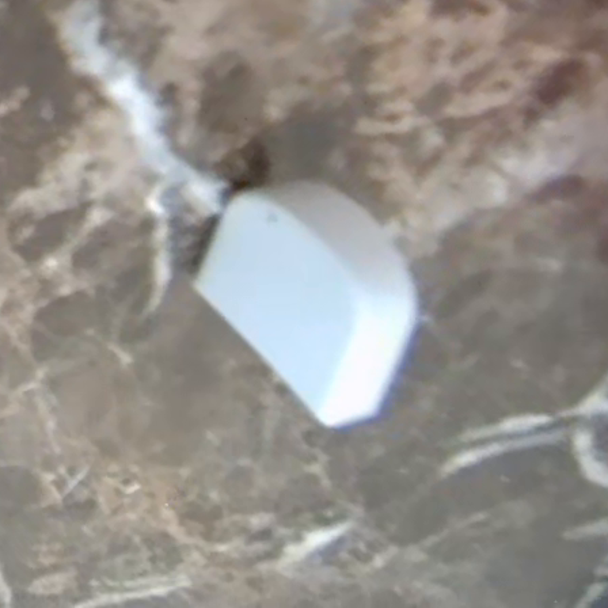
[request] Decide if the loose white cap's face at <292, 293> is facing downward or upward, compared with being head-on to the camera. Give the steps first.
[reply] Normal (right, down, forward): x=-0.68, y=0.35, z=-0.64
Result: down
